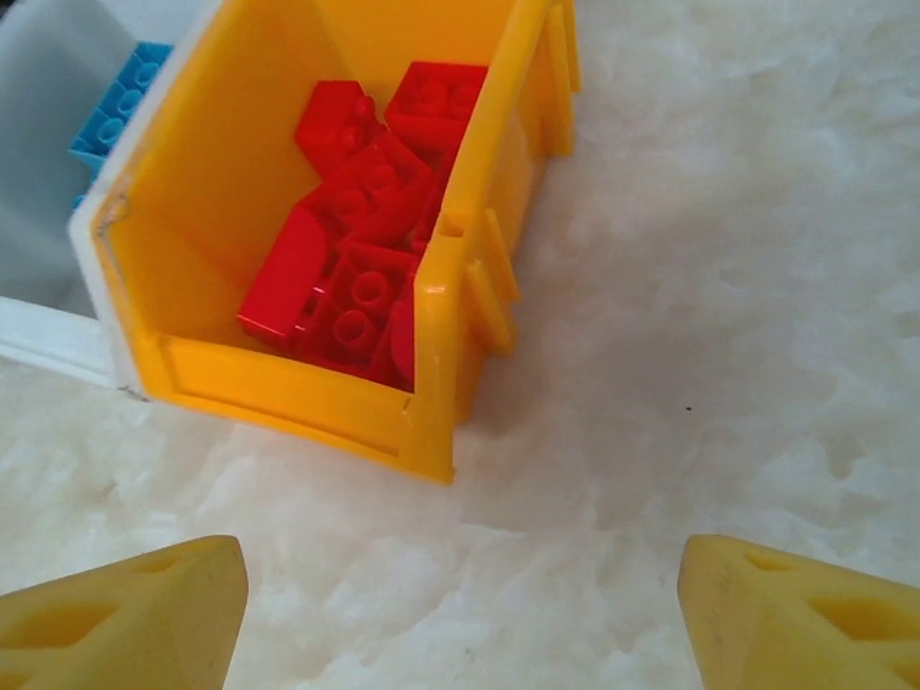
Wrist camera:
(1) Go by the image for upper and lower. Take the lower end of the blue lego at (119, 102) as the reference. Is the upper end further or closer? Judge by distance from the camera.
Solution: further
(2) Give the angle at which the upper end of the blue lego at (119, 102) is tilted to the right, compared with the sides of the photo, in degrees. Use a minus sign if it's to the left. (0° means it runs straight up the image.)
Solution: 32
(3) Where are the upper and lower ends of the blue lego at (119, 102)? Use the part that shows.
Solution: (160, 38) and (78, 167)
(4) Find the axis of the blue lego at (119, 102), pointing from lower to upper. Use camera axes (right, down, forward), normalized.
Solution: x=0.39, y=-0.90, z=0.20
